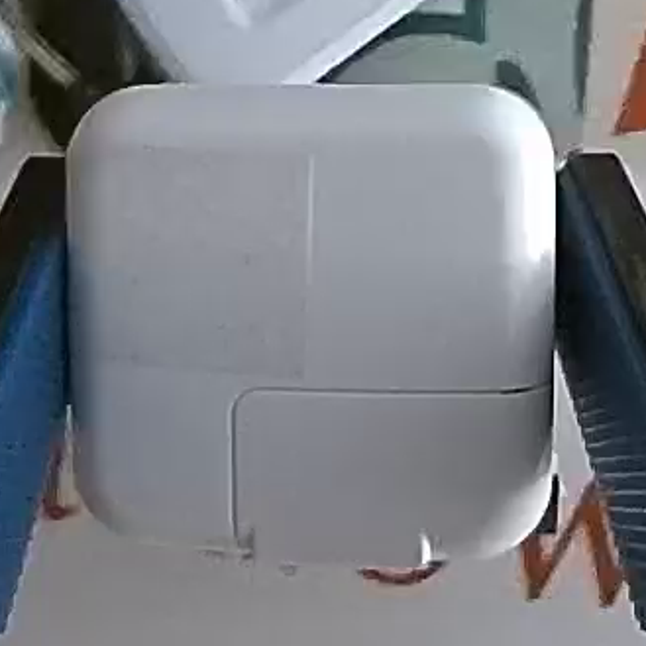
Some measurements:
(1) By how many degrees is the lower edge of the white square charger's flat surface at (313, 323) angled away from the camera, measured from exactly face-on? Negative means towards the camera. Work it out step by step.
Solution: Normal (right, down, forward): (-0.07, 0.01, -1.00)
Result: 1
